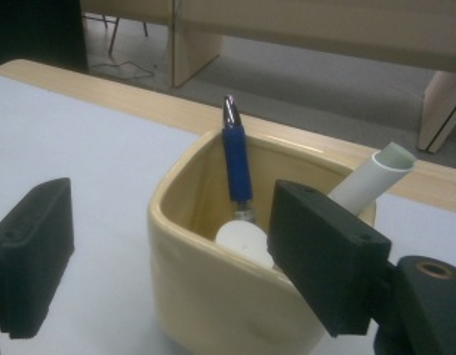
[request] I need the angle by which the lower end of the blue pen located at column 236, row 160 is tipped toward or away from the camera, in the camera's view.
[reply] 6 degrees away
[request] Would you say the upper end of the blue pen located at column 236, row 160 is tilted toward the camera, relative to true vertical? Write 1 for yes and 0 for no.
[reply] 0
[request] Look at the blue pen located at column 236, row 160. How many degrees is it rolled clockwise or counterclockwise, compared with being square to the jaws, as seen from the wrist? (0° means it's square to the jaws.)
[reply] 10 degrees counterclockwise
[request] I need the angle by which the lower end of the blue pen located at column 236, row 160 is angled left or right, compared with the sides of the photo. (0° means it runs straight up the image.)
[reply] 7 degrees right
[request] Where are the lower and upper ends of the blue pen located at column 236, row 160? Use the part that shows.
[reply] column 244, row 223 and column 228, row 96
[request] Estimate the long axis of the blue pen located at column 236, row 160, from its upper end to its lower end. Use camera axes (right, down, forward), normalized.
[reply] x=0.13, y=0.98, z=0.16
